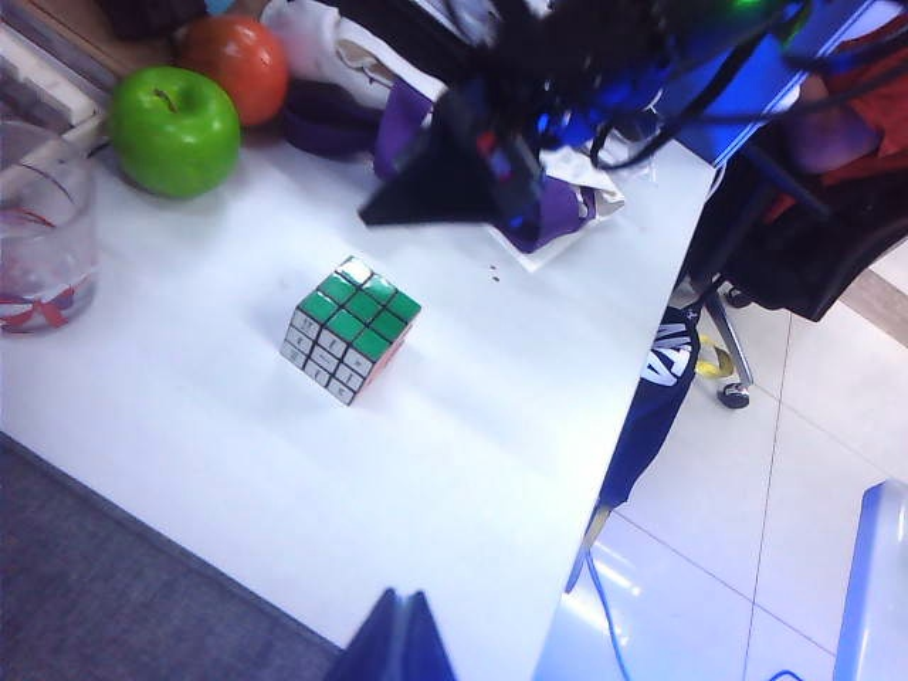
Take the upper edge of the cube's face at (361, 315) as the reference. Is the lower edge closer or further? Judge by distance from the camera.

Closer.

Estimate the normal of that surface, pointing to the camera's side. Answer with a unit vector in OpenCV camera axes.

(0.39, -0.49, -0.78)

